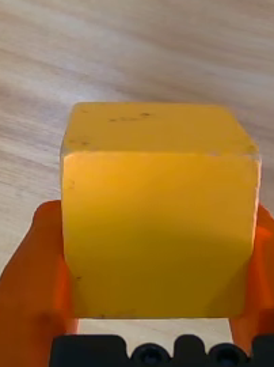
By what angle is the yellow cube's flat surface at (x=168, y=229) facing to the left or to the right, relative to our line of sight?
5° to the right
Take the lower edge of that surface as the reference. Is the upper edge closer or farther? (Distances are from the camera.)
Closer
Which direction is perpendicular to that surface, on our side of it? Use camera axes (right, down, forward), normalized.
[0.02, 0.36, -0.93]
